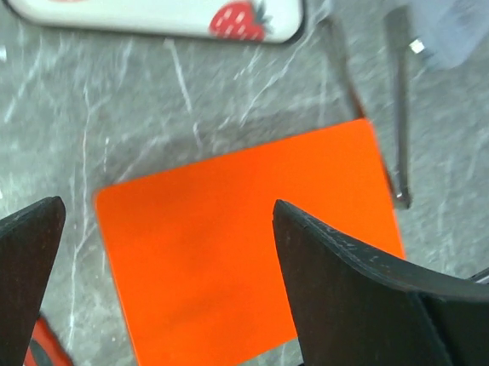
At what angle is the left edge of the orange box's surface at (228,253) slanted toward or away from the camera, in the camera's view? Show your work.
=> Normal (right, down, forward): x=0.45, y=0.00, z=-0.89
Result: 24° toward.
